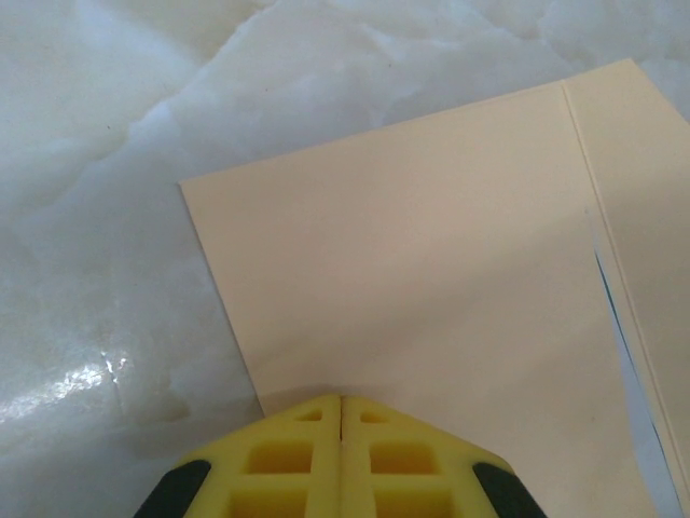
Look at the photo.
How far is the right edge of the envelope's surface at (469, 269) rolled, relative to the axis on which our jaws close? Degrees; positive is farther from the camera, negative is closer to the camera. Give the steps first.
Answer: Normal (right, down, forward): (0.32, -0.07, -0.94)
Line between the fingertips: (1.00, 0.01, 0.01)
Result: 18
